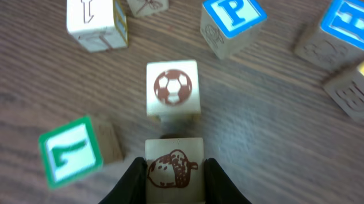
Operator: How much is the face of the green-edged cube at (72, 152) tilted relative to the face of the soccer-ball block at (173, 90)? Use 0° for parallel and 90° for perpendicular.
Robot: 1 deg
